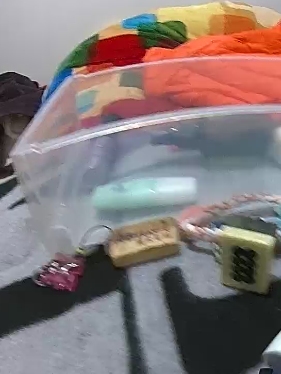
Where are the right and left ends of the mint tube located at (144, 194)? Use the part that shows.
(196, 191) and (92, 199)
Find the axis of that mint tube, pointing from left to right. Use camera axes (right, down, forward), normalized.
(1.00, -0.03, 0.09)
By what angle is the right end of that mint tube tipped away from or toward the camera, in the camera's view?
6° away.
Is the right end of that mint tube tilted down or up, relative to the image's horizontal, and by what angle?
4° up.
